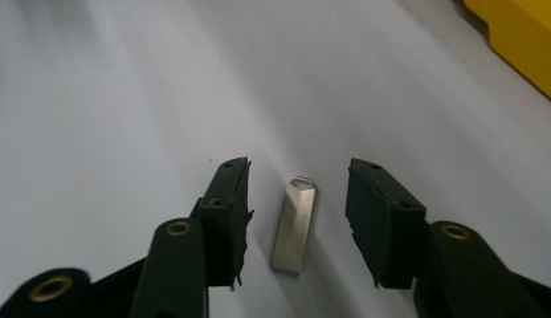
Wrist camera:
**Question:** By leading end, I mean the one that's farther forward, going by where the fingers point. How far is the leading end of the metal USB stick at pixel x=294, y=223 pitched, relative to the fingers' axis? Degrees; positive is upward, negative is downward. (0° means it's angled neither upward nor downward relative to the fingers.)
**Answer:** 49

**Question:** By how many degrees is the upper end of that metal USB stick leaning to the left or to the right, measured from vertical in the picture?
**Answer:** To the right by 12°

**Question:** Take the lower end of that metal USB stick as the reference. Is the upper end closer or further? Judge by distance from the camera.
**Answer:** Further

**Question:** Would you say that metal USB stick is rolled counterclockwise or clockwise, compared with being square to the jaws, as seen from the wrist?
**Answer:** Clockwise

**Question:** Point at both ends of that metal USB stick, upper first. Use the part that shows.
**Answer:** x=303, y=177 and x=284, y=271

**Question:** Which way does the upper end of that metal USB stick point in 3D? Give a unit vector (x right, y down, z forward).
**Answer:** x=0.23, y=-0.90, z=0.38

